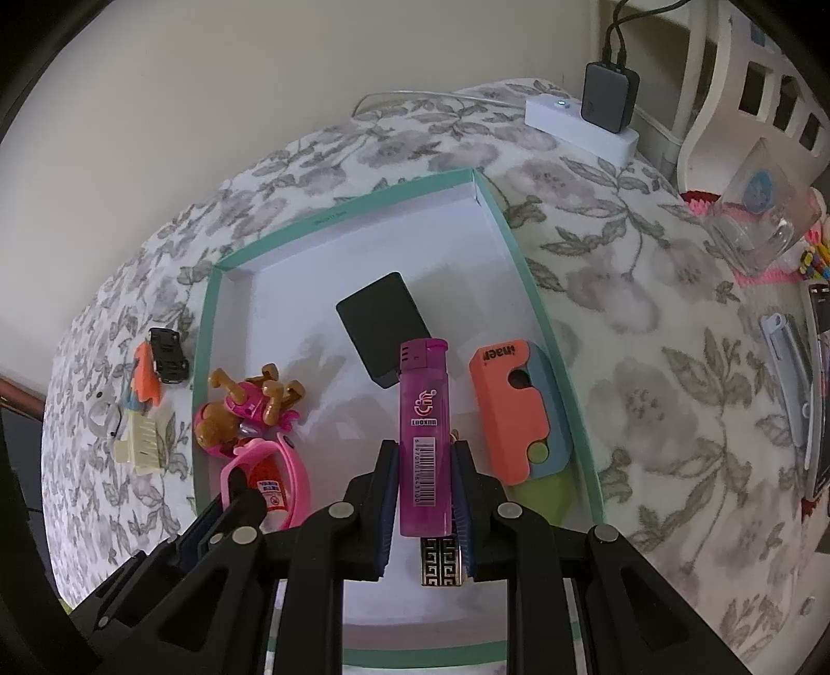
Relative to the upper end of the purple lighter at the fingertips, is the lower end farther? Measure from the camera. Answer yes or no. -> No.
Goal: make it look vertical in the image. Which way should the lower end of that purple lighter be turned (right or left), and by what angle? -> 0 degrees.
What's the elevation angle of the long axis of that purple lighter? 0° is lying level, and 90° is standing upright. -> 4 degrees.
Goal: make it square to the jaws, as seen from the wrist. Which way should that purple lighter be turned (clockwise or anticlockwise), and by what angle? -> 0 degrees.
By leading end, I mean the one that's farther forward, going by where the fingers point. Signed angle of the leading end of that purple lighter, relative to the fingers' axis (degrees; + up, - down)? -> 51
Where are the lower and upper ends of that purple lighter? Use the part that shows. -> 426,537 and 424,338
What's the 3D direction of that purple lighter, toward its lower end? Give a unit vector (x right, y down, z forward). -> (0.00, 0.88, -0.48)
